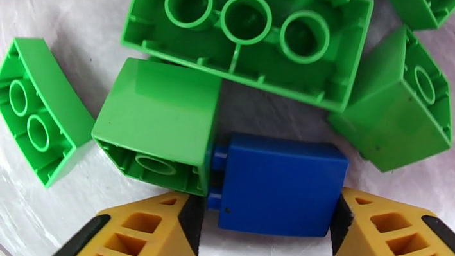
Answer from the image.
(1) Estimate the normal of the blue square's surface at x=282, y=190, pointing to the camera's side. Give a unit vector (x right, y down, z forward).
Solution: [-0.07, 0.27, -0.96]
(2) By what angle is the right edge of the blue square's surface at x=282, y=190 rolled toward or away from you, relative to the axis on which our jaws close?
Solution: Away by 4°
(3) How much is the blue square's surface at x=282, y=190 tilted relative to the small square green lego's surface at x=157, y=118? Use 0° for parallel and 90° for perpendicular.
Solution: 45°
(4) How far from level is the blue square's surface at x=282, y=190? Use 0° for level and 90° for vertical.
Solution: 1°
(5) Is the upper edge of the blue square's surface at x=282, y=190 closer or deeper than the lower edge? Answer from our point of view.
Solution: Closer
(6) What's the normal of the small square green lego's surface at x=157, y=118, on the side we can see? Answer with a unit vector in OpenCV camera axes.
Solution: [0.03, -0.49, -0.87]
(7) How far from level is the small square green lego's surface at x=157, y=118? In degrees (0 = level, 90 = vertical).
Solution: 46°
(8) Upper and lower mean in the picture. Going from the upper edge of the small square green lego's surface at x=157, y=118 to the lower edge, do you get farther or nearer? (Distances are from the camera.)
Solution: Nearer
